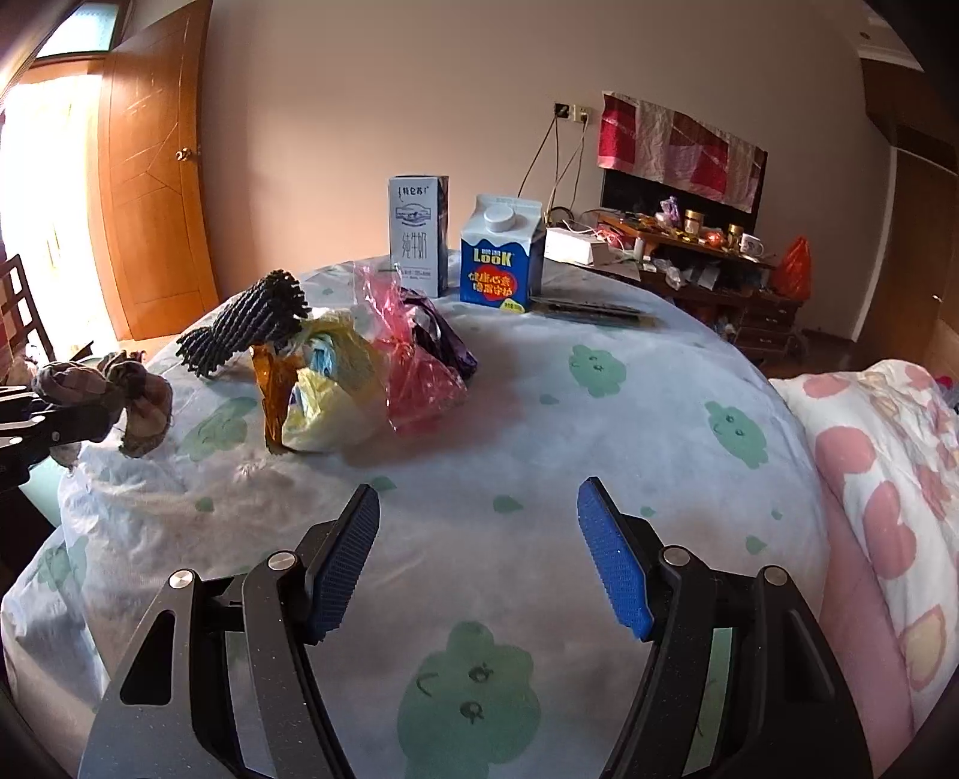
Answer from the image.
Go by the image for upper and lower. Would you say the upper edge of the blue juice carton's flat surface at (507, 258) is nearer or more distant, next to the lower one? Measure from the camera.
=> nearer
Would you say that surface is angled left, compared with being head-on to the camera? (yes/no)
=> yes
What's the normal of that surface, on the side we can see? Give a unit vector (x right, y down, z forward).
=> x=-0.35, y=0.50, z=-0.79
